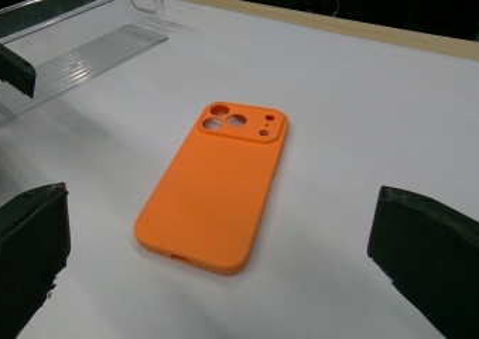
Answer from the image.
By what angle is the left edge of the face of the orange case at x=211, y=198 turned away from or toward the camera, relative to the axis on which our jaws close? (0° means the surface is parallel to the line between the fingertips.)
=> 8° away.
